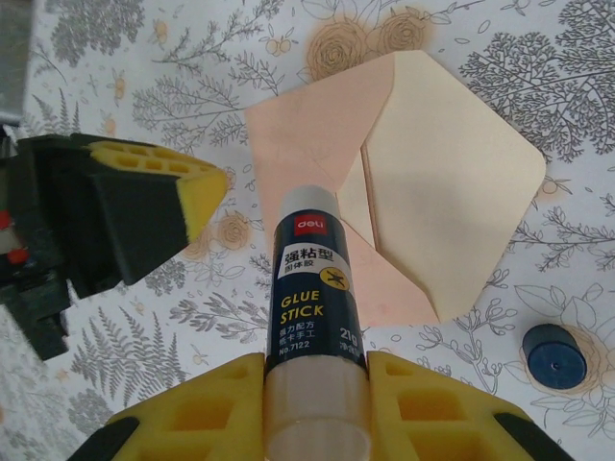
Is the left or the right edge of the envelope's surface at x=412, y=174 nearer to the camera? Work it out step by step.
Normal (right, down, forward): (-0.42, 0.10, -0.90)
Result: Right
